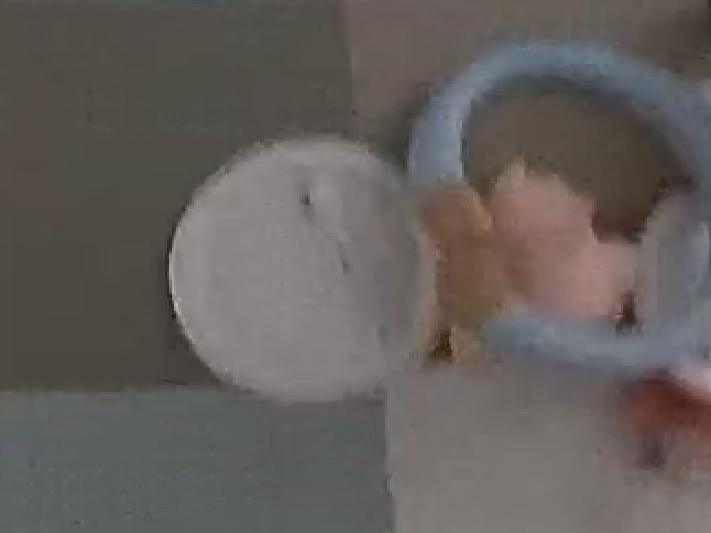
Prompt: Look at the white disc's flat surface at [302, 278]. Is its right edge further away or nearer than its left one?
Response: further away

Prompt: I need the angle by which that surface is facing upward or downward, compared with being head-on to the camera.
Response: 0°

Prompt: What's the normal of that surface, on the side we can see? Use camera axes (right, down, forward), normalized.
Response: (0.32, -0.02, -0.95)

